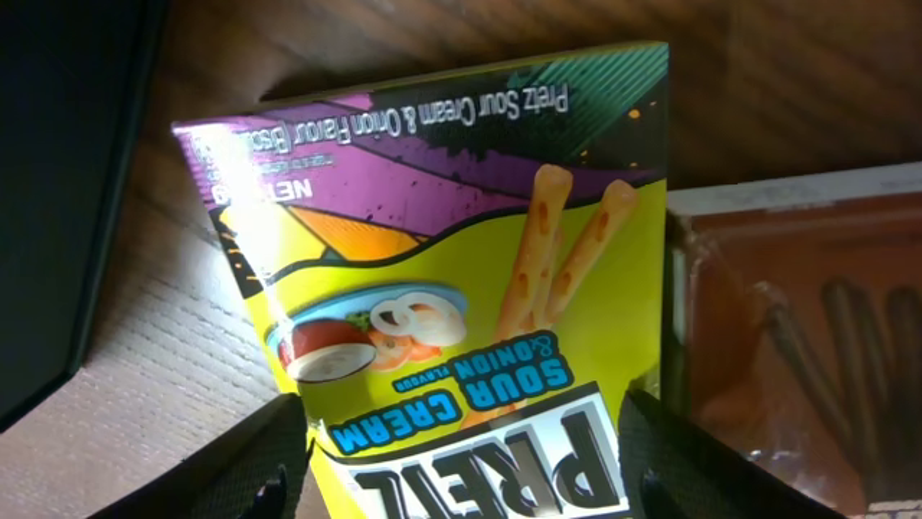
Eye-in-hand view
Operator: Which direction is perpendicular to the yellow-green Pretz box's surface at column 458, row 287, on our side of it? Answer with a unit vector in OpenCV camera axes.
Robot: (-0.06, 0.42, -0.91)
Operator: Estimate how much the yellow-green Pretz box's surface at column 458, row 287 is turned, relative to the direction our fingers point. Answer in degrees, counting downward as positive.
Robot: 0
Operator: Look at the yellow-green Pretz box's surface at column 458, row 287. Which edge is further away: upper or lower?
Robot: the lower edge
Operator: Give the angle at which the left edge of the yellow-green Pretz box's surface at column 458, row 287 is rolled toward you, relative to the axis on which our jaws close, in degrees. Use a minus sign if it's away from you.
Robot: -3
